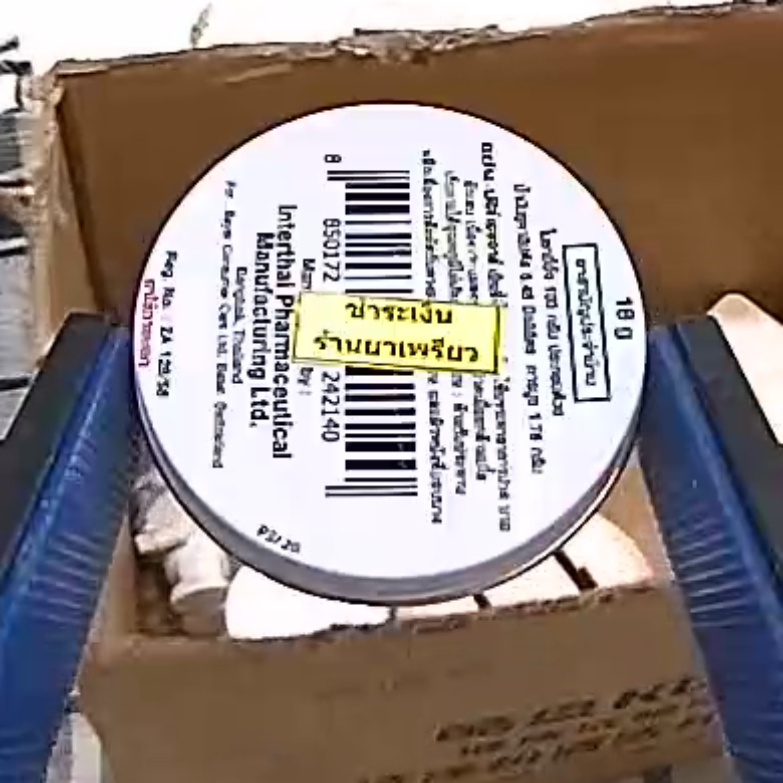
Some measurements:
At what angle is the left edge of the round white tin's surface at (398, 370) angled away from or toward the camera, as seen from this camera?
0 degrees.
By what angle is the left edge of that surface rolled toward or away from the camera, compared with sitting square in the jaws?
Away by 1 degree.
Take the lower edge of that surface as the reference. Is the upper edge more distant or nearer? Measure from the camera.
More distant.
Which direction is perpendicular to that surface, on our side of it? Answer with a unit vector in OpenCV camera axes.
x=0.00, y=-0.29, z=-0.96
